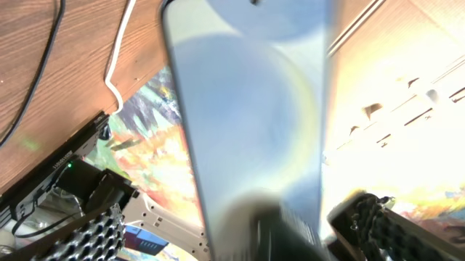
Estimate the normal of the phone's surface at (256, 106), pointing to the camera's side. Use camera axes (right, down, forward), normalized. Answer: [0.21, 0.41, -0.89]
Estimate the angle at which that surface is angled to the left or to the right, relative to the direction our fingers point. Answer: 12 degrees right.
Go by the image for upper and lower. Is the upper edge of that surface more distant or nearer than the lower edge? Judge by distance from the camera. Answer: Nearer.
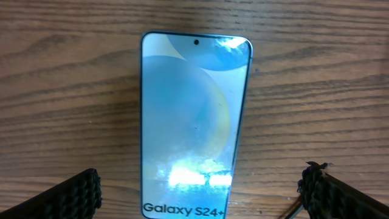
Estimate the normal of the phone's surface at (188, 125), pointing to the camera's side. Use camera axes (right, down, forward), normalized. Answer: [-0.02, 0.30, -0.95]
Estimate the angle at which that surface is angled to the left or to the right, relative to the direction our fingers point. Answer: 1 degree left.
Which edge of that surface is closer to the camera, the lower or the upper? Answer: Upper.
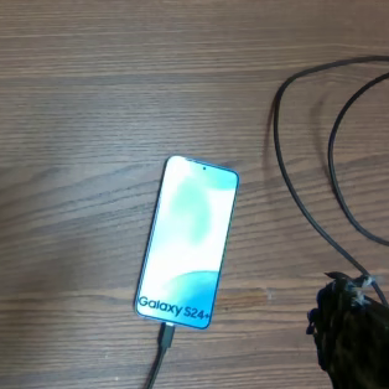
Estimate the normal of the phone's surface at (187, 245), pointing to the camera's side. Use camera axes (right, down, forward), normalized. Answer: [0.30, -0.04, -0.95]
